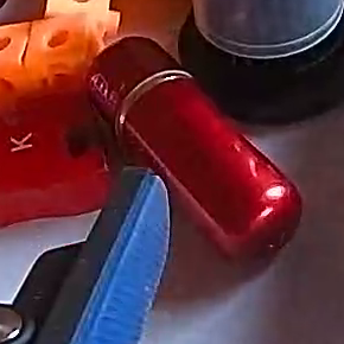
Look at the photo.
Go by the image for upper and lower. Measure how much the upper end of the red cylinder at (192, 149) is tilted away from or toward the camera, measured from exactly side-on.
away by 30 degrees

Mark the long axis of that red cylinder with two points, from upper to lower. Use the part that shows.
(103, 49) and (284, 246)

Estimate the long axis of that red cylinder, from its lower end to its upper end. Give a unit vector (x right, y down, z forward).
x=-0.58, y=-0.66, z=0.47

